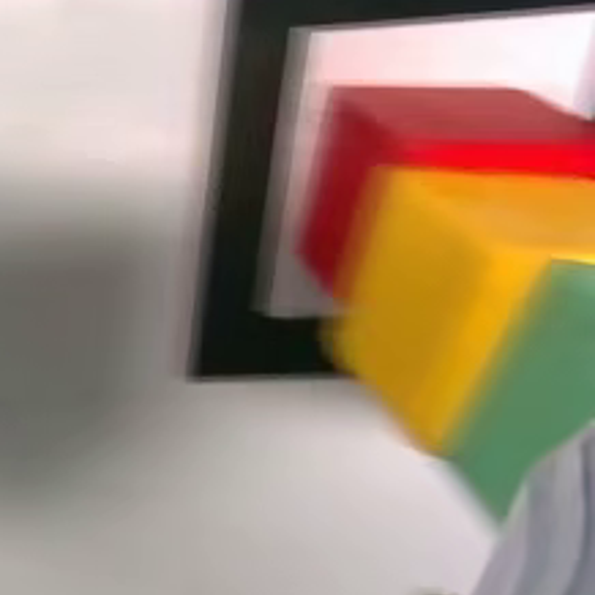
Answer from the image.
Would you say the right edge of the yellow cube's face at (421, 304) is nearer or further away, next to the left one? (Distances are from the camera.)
nearer
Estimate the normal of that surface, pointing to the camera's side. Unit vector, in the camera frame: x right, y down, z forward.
[-0.93, -0.06, -0.37]
